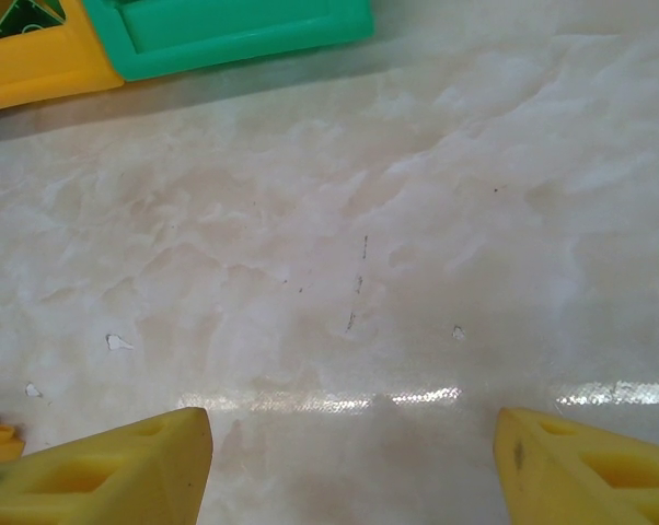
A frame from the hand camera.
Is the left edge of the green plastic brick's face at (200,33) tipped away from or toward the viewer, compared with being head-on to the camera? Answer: away
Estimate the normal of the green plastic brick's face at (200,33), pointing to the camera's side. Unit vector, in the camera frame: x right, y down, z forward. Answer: [-0.25, 0.46, -0.85]
